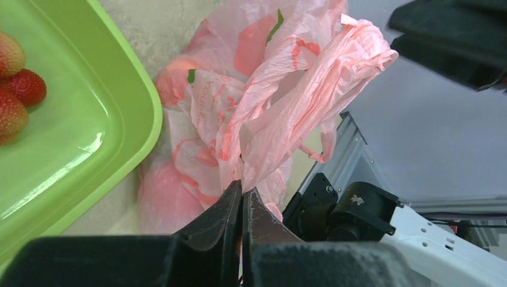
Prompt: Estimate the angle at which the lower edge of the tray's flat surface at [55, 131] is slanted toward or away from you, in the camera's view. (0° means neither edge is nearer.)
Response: 14° toward me

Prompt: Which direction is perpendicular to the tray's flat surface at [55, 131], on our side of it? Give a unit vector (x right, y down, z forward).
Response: [0.60, -0.21, -0.77]

